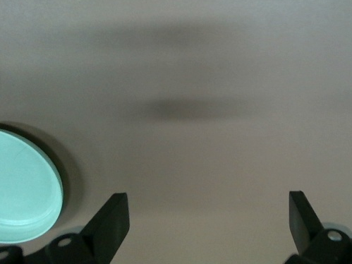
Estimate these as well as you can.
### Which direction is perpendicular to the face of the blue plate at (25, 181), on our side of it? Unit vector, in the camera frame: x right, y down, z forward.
[-0.21, 0.41, -0.89]

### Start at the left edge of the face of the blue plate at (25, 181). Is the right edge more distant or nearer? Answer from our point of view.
nearer

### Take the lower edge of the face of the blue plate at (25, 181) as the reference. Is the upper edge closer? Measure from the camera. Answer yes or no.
yes

